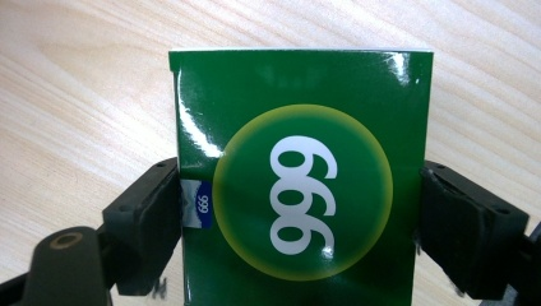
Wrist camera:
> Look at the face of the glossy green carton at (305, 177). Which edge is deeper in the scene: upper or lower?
Lower.
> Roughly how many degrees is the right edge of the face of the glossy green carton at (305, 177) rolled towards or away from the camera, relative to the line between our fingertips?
1° towards.
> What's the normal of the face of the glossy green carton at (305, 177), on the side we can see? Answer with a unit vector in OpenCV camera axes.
x=-0.01, y=0.15, z=-0.99
